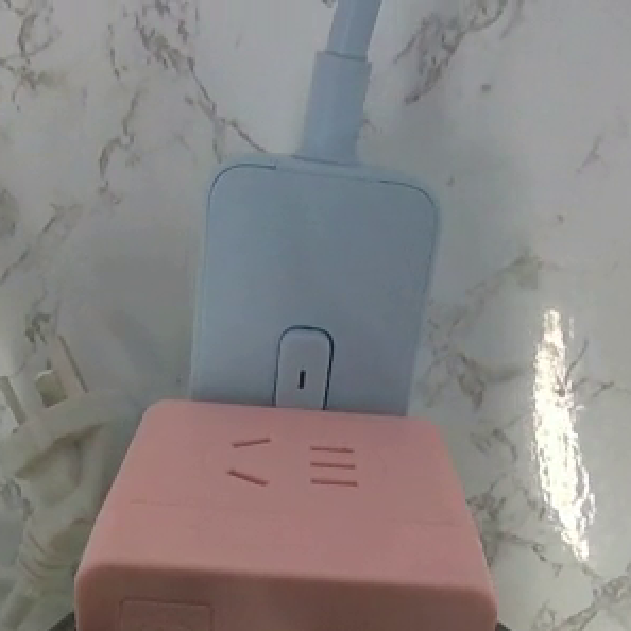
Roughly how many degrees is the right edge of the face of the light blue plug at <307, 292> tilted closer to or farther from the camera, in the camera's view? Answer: 4° closer.
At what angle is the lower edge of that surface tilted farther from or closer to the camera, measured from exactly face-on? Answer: 5° closer.
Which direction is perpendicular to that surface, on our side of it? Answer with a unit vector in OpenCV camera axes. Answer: (-0.05, -0.06, -1.00)
